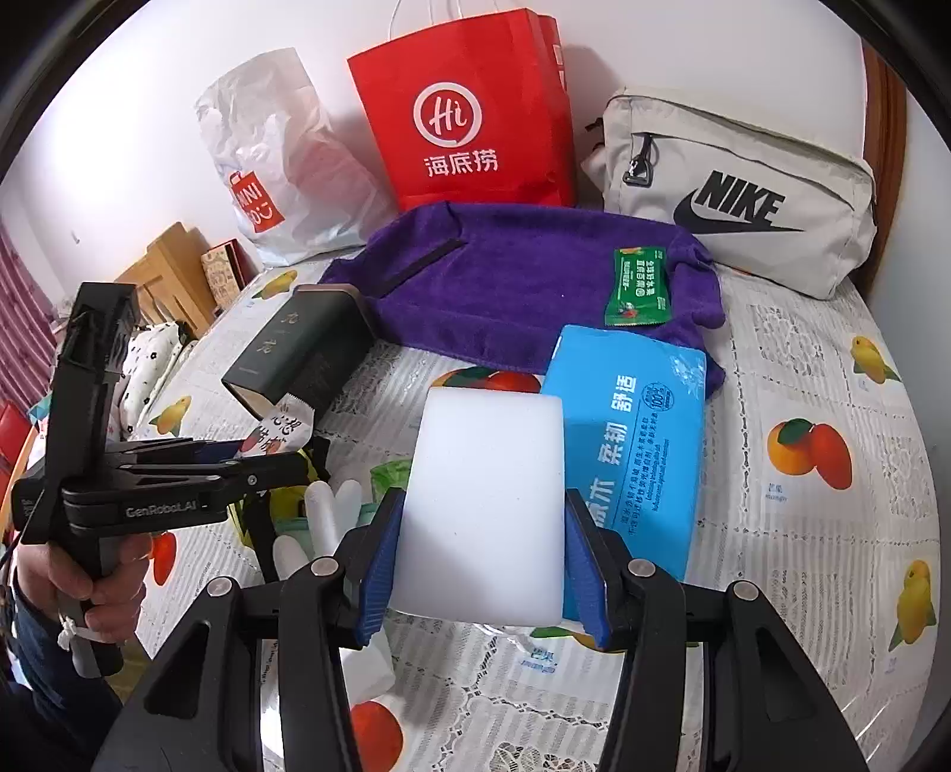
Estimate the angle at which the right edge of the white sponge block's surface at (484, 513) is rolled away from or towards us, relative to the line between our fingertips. 1° towards
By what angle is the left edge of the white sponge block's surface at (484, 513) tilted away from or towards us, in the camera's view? 1° away
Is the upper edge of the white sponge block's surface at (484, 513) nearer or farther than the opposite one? farther
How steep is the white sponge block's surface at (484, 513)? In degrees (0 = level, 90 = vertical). 11°
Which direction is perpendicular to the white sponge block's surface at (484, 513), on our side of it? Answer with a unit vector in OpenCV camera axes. [-0.03, -0.58, -0.81]
